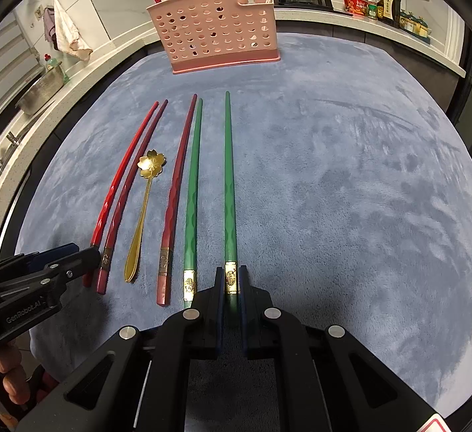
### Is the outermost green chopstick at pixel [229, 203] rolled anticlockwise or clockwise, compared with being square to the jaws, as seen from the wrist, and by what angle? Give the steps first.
Ends: upper [227, 91]; lower [232, 315]
Axis, lower to upper (right, down, forward): (-0.03, -0.88, 0.47)
Fingers: (-0.02, -0.22, 0.97)
Result: anticlockwise by 2 degrees

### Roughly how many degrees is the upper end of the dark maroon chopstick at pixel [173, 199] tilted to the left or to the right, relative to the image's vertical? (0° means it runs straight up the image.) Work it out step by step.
Ends: upper [195, 94]; lower [163, 306]
Result: to the right by 9 degrees

